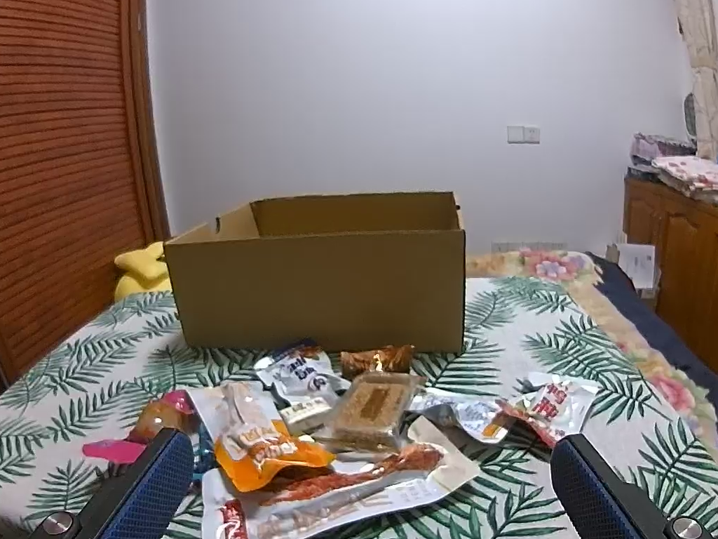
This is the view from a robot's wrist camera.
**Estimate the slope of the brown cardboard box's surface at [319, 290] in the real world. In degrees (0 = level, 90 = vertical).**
87 degrees

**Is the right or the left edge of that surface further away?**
left

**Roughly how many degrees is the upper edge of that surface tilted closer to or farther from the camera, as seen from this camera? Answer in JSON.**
{"direction": "closer", "degrees": 25}

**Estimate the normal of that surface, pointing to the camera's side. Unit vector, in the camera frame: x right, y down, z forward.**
[-0.16, 0.36, -0.92]

